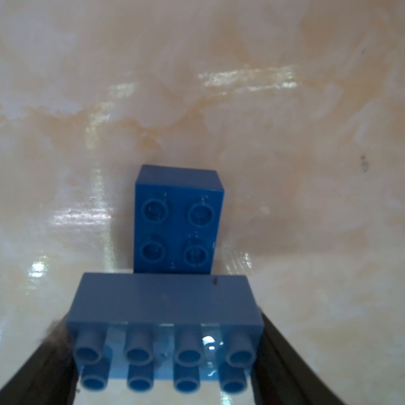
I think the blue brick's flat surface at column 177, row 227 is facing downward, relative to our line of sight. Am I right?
Yes.
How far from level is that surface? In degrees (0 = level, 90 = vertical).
3 degrees.
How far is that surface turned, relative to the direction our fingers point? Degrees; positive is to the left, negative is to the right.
0
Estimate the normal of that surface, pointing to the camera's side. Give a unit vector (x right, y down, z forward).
x=0.15, y=0.39, z=-0.91
